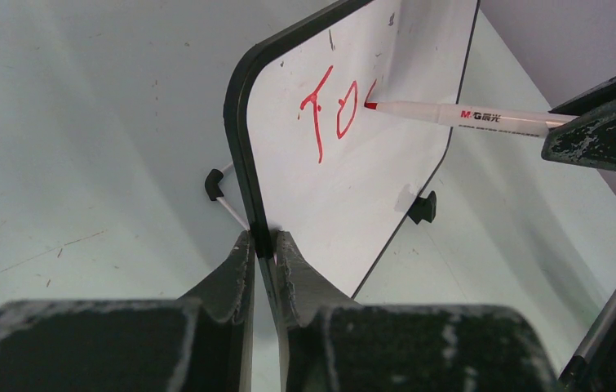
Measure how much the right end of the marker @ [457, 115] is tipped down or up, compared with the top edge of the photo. 7 degrees down
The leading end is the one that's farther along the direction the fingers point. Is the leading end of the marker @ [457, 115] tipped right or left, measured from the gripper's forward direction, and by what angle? 59 degrees left
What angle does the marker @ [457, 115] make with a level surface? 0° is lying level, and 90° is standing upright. 40 degrees
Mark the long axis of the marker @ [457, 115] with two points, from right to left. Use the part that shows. [572, 129] and [365, 104]
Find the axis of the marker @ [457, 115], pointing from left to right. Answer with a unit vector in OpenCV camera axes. x=0.88, y=0.24, z=-0.40
